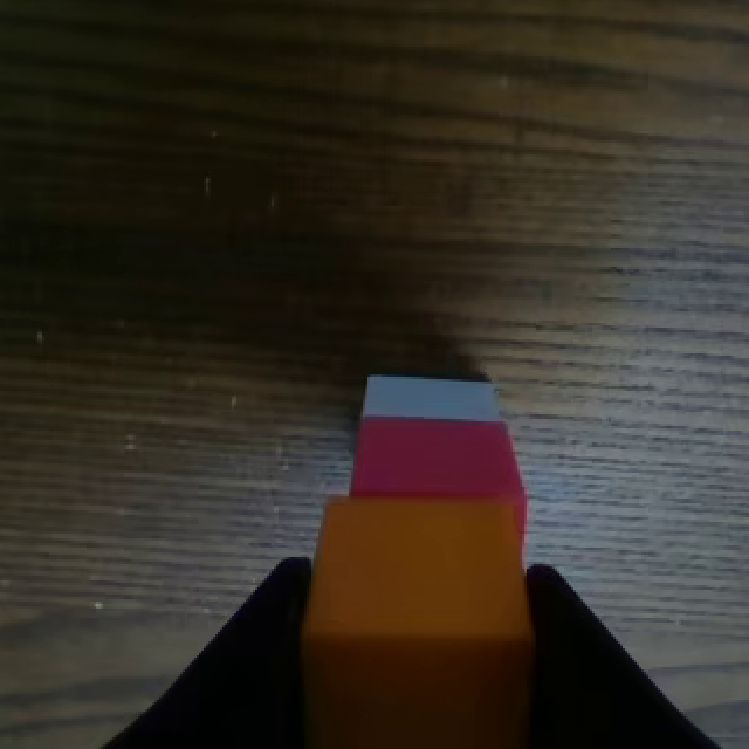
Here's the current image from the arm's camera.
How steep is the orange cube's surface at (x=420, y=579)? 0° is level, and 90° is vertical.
73 degrees.

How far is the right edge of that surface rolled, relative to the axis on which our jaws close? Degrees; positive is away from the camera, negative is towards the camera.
-3

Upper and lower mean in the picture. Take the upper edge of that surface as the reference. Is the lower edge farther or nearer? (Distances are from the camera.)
Nearer.

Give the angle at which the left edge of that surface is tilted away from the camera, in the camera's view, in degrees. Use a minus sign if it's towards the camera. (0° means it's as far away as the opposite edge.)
2

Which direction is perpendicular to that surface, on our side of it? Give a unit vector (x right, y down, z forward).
[-0.06, -0.81, -0.58]

